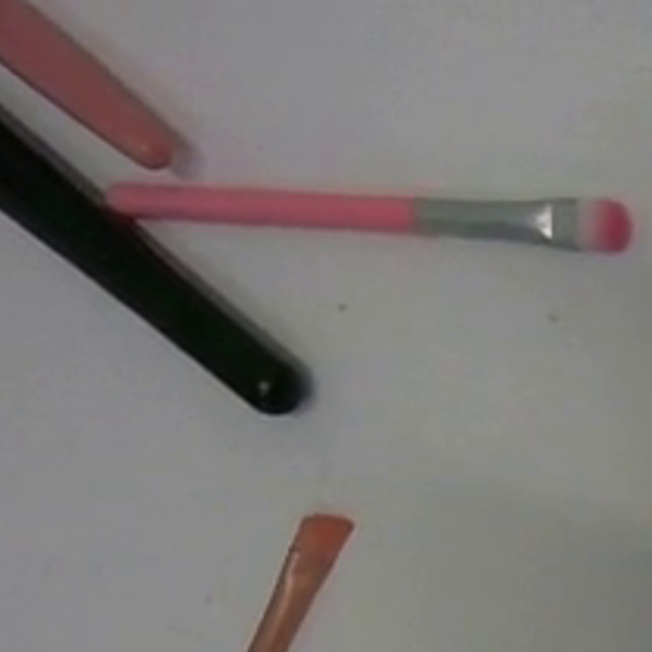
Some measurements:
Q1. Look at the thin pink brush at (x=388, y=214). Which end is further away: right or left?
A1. The left end.

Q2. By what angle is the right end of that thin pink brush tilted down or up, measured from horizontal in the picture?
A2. Down by 3°.

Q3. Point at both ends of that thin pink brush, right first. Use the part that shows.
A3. (x=631, y=227) and (x=109, y=197)

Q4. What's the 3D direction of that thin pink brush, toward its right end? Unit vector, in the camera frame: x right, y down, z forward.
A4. (0.77, 0.01, -0.64)

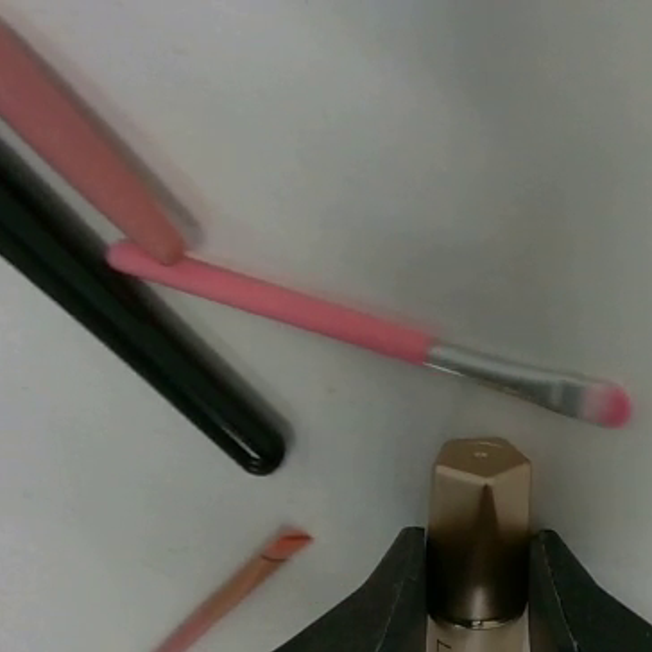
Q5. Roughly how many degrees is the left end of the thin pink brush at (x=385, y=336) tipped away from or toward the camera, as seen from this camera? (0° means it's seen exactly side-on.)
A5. Away from the camera by 15°.

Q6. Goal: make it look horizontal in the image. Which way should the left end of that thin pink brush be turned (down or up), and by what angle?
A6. Turn it down by 18°.

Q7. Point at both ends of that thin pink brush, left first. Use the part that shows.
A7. (x=108, y=249) and (x=630, y=414)

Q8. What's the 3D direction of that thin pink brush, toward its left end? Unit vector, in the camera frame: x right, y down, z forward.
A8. (-0.91, -0.28, 0.31)

